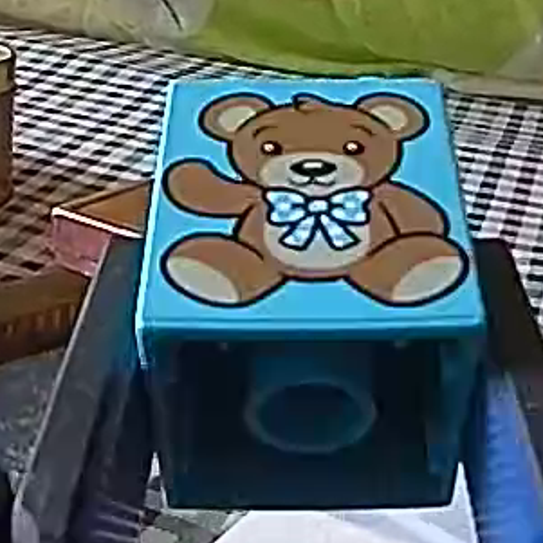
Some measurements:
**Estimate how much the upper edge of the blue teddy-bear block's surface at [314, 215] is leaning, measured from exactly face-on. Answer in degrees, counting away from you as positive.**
47

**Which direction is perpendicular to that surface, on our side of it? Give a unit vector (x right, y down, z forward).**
x=-0.02, y=-0.69, z=-0.72

